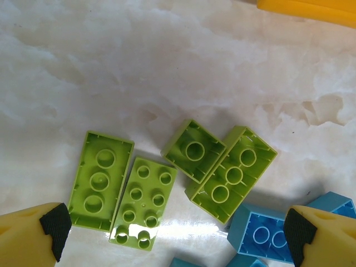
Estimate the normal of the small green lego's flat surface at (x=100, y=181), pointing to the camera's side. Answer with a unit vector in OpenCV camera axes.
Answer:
[0.20, 0.07, -0.98]
